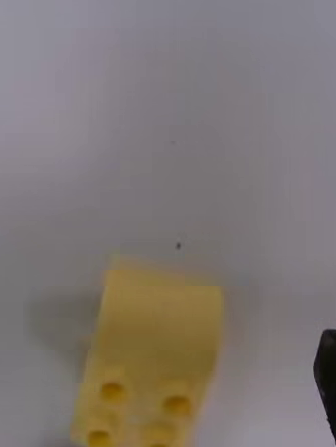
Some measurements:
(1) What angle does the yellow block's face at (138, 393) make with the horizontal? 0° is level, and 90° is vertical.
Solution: 2°
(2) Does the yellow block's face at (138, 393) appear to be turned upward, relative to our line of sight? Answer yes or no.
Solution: no
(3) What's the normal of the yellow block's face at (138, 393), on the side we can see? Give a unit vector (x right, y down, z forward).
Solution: (0.09, 0.31, -0.95)
